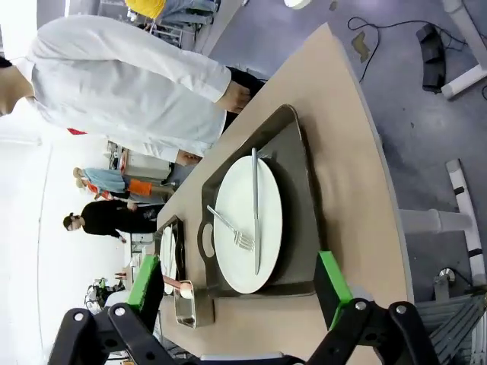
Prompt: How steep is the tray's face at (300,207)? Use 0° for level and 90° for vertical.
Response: 5 degrees

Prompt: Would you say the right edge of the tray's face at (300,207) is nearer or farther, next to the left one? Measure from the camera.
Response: Nearer

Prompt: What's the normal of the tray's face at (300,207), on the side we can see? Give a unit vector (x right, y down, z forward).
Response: [-0.83, -0.13, -0.54]

